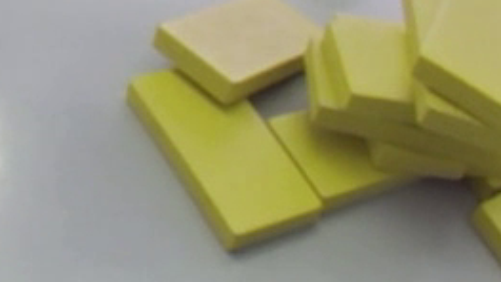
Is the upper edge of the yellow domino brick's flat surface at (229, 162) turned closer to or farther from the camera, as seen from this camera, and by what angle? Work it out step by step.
Normal (right, down, forward): [0.20, -0.65, -0.73]
Result: 40 degrees farther

